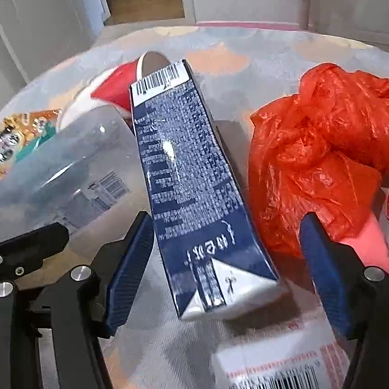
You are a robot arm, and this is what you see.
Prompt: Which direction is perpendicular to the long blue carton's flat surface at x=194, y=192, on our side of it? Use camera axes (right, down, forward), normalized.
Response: [-0.34, -0.38, -0.86]

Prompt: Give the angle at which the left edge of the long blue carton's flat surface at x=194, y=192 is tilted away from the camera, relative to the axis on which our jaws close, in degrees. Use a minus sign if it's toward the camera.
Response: 14

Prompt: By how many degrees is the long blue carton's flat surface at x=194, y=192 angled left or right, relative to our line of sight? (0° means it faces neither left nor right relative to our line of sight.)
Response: 21 deg left

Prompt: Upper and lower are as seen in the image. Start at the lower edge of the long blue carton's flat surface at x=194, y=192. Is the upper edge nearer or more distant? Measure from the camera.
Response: more distant

